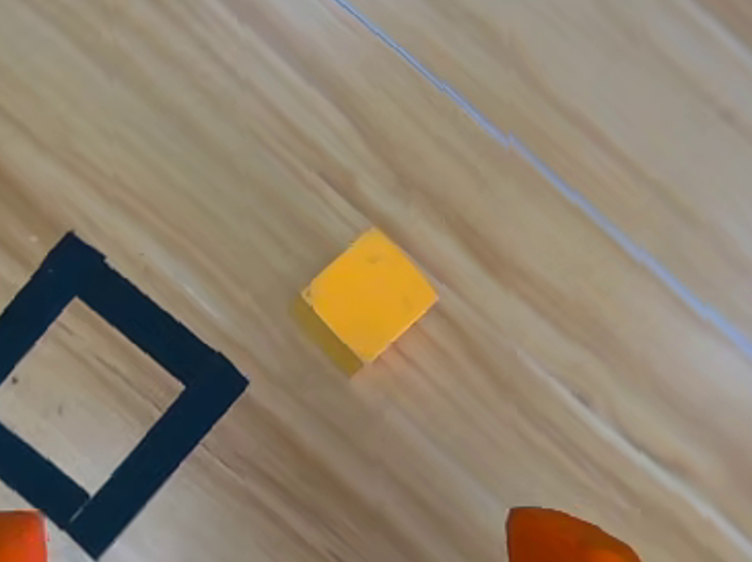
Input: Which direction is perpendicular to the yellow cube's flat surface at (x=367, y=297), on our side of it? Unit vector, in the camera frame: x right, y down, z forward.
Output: (0.20, -0.26, -0.94)
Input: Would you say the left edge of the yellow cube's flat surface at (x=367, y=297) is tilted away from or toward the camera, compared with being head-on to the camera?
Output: toward
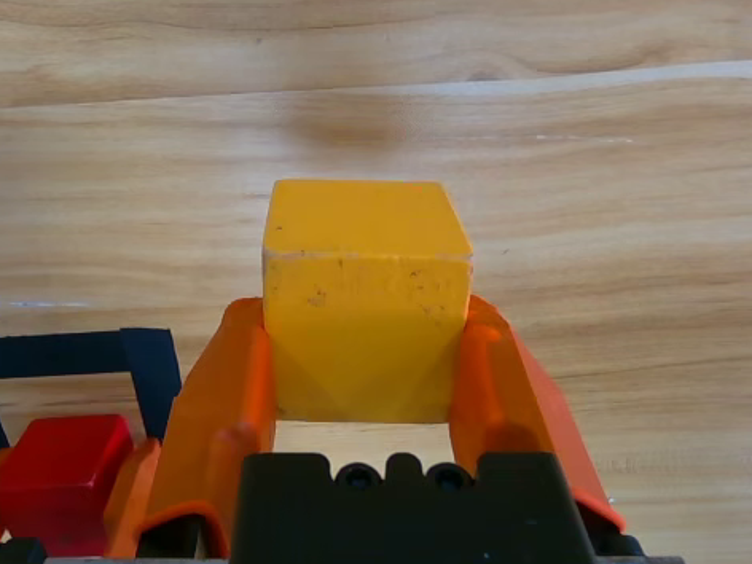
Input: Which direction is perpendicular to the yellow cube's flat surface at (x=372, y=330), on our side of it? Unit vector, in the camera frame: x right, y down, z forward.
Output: (0.06, 0.47, -0.88)
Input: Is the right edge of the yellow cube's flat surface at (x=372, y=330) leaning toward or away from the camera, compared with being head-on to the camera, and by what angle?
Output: 3° away
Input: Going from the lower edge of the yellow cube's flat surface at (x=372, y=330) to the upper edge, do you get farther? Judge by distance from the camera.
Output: no
